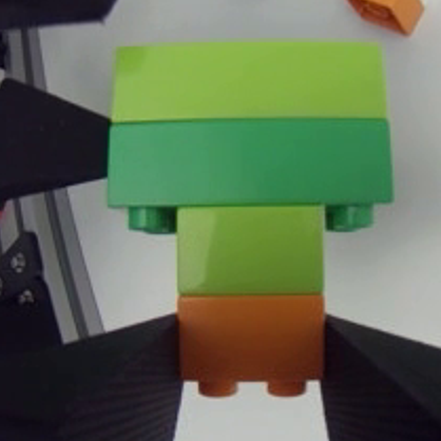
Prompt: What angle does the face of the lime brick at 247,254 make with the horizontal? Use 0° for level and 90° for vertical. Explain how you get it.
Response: Normal (right, down, forward): (-0.10, -0.07, -0.99)
Up: (-0.61, -0.12, -0.78)
Result: 32 deg

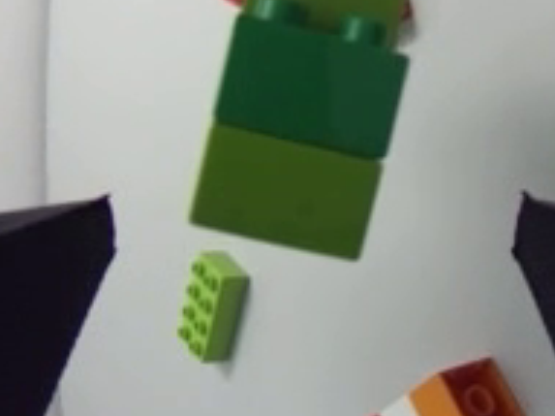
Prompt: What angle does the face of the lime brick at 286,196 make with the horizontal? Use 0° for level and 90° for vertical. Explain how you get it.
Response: Normal (right, down, forward): (0.00, 0.24, -0.97)
Up: (-0.82, 0.00, -0.57)
Result: 56 deg

